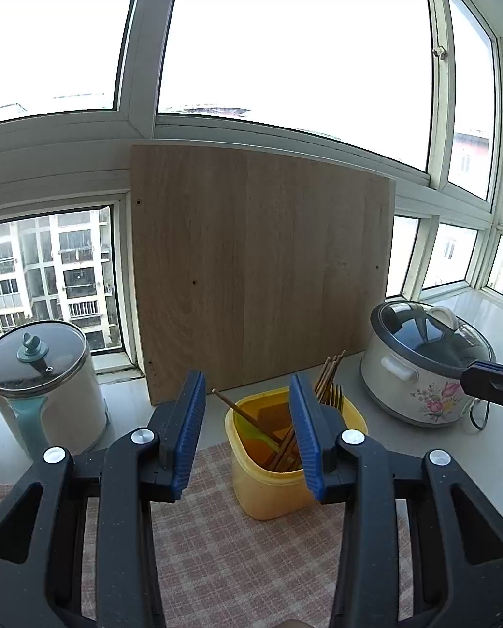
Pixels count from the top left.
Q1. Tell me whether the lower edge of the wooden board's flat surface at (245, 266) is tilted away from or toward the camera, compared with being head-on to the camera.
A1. away from the camera

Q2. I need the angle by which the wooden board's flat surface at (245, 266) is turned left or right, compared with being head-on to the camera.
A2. 27 degrees right

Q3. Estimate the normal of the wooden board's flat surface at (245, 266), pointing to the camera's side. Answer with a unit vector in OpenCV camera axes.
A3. (0.46, 0.32, -0.83)

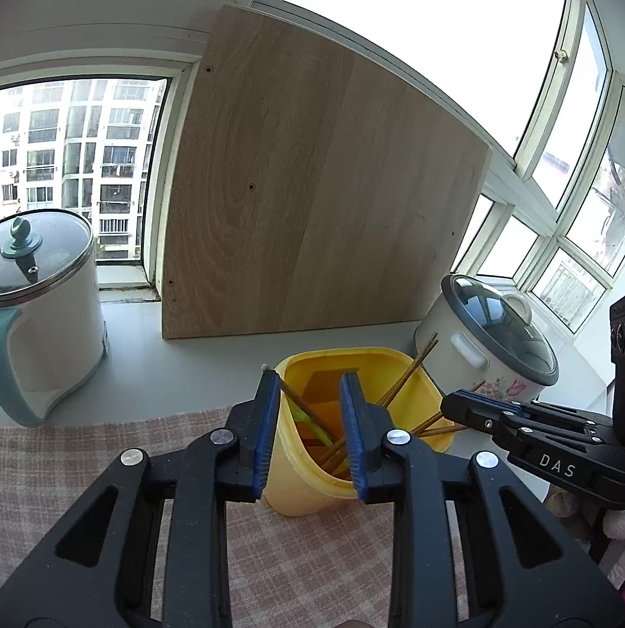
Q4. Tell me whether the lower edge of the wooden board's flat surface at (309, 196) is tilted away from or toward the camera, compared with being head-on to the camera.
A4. away from the camera

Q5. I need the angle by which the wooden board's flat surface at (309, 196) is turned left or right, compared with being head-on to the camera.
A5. 29 degrees right

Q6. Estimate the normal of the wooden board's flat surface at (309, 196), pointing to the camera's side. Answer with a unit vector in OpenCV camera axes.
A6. (0.47, 0.54, -0.70)

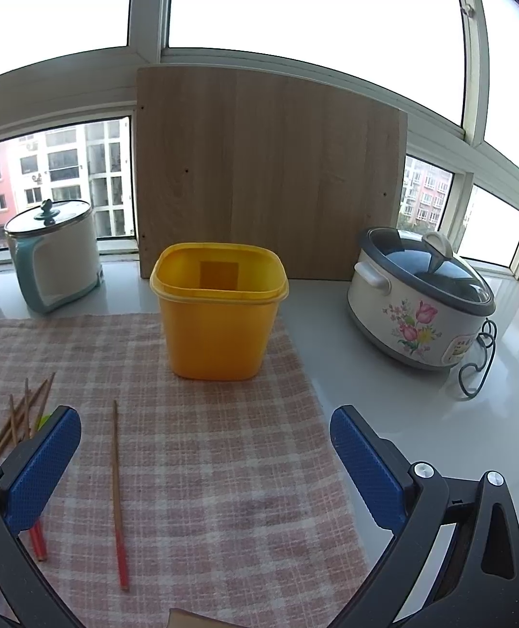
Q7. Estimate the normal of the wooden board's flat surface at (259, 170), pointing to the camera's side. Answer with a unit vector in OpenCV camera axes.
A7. (0.23, 0.48, -0.85)

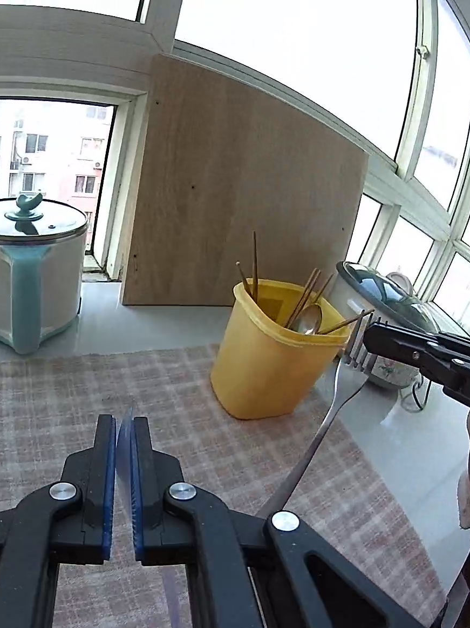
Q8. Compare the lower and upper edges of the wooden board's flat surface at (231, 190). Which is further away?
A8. the lower edge

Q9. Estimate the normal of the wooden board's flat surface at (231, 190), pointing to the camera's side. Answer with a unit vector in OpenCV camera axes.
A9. (0.55, 0.44, -0.71)

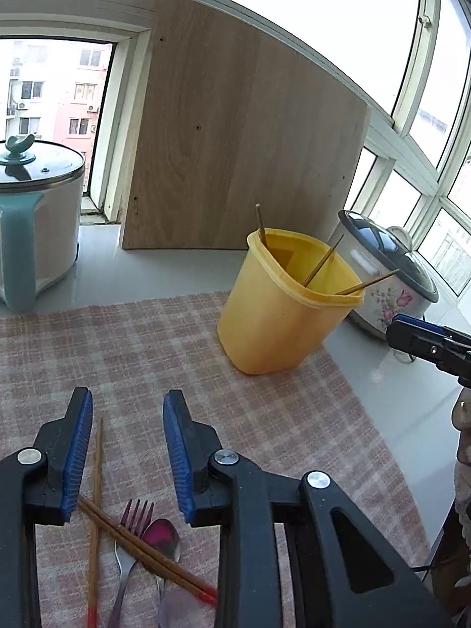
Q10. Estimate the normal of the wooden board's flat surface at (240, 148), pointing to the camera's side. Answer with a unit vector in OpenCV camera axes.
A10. (0.55, 0.60, -0.57)

